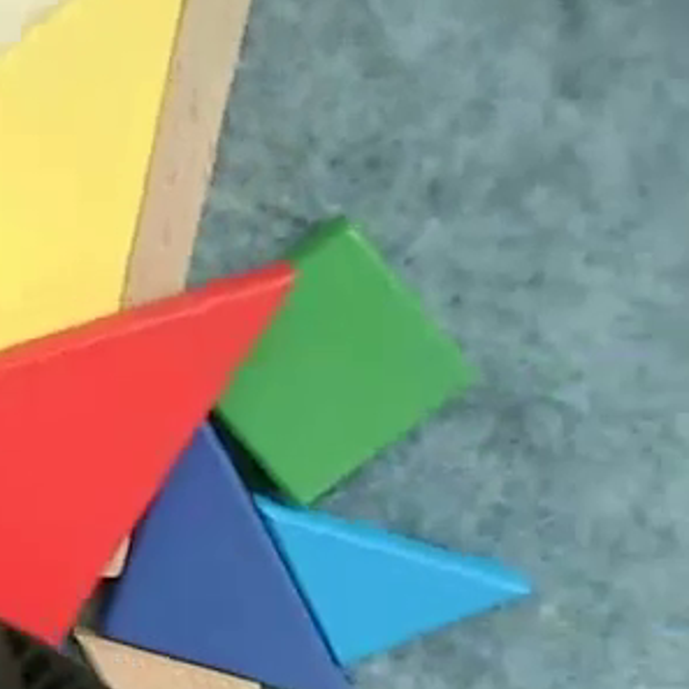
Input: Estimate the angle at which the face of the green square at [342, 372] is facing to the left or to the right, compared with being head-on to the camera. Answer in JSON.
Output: {"direction": "right", "degrees": 16}
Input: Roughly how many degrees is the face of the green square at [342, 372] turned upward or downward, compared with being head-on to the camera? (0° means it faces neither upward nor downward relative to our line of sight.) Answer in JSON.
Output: {"direction": "down", "degrees": 15}
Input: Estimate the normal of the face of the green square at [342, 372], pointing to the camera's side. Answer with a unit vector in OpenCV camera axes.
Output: [0.27, 0.22, -0.94]
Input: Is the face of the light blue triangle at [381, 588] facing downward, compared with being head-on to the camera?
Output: yep
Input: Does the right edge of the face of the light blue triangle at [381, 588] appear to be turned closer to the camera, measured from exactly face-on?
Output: nope
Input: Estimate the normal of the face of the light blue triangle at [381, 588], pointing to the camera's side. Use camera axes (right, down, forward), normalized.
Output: [0.22, 0.23, -0.95]
